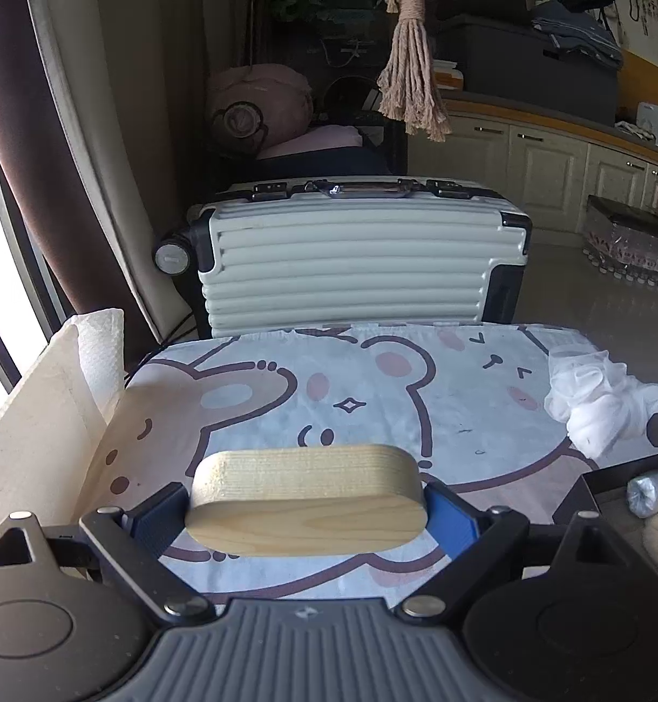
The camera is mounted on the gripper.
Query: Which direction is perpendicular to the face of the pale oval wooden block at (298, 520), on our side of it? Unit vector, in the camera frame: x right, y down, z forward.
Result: [0.03, 0.48, -0.88]
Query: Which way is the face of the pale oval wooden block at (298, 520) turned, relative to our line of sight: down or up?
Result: Down.
